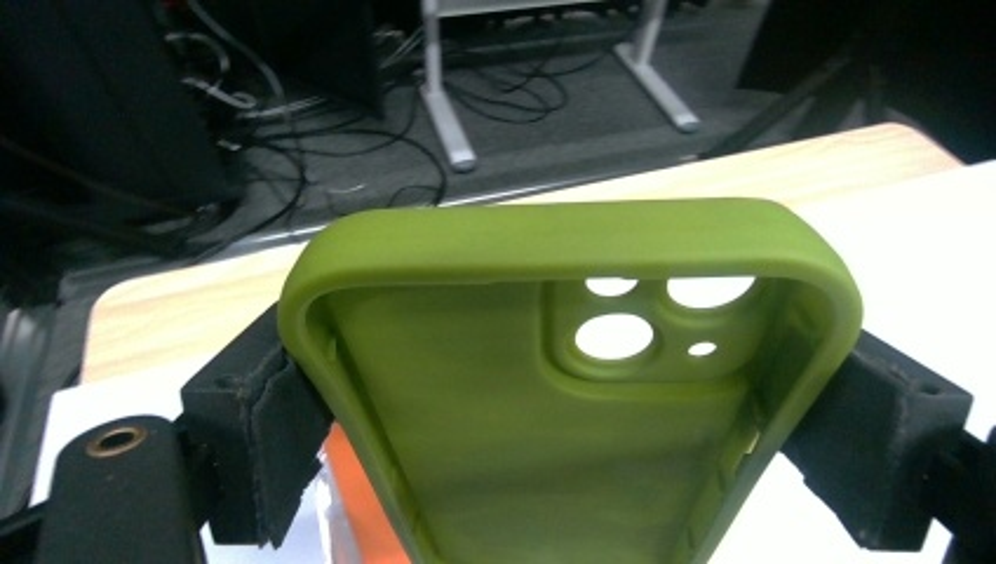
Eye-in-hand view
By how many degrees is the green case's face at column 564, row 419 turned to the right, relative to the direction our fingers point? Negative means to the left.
-2
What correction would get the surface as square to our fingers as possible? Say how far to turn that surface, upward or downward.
Turn it up by 20°
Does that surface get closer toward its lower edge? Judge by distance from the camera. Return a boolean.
False
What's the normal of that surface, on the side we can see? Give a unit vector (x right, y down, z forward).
(-0.03, 0.61, -0.79)
